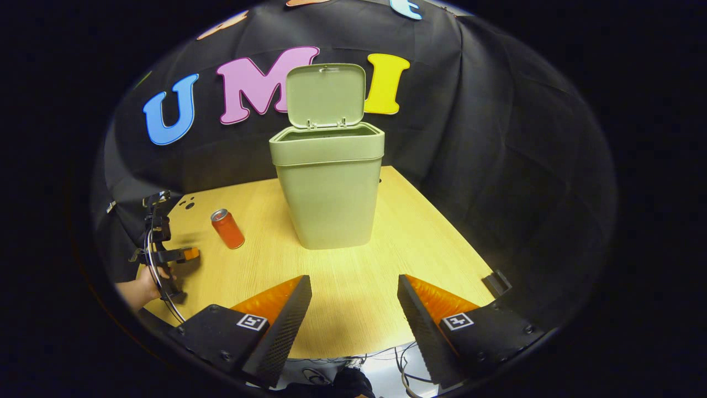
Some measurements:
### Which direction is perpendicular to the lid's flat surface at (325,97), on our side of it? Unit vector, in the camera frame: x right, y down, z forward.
[0.20, 0.58, -0.79]

